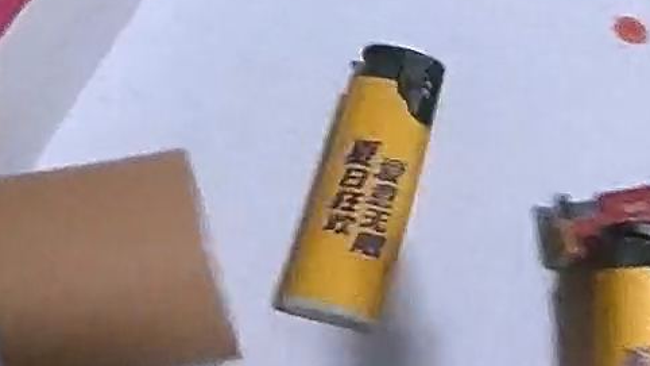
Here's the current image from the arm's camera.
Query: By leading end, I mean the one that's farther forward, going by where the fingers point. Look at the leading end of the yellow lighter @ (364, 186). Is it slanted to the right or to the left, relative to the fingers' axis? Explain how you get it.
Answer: Ends: upper (401, 46); lower (325, 324)
Axis, lower to upper (right, down, forward): x=0.26, y=-0.88, z=0.40
Fingers: x=0.00, y=-0.66, z=0.75
Result: right
